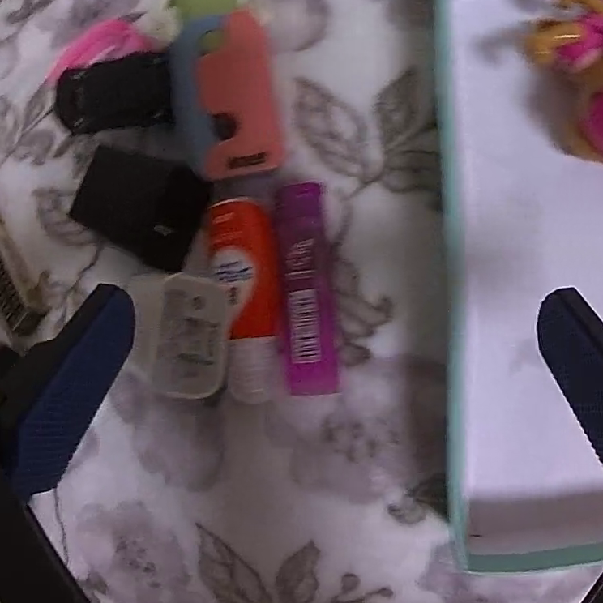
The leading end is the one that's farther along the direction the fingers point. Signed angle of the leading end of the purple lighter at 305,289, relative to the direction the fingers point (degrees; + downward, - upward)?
-49
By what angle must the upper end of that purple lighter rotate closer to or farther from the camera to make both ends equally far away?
Turn it 10 degrees closer to the camera.
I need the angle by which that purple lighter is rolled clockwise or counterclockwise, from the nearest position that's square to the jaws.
8 degrees CCW.
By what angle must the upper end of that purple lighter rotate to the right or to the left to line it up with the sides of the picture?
Turn it 5 degrees right.
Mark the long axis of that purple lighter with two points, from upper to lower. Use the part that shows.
296,183 and 315,394
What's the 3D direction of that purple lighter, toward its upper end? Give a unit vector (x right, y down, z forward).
[-0.08, -0.99, 0.14]
